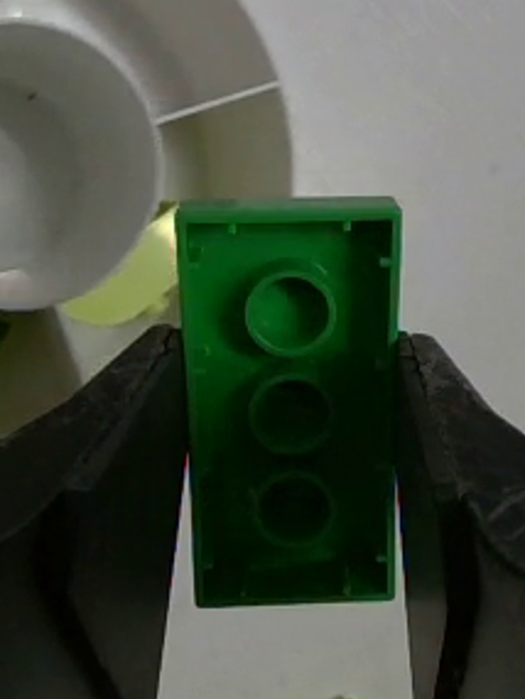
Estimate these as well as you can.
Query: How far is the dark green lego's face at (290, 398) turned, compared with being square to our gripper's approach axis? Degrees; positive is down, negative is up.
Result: -39
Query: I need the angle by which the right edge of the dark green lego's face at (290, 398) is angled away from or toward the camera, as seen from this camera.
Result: Away from the camera by 4°.
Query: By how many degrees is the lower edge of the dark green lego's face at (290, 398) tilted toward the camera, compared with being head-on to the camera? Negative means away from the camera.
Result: -21
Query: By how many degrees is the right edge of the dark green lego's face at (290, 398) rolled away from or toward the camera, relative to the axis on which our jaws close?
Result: Away from the camera by 6°.
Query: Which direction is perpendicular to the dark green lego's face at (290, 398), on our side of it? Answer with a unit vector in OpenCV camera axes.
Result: [0.03, 0.31, -0.95]
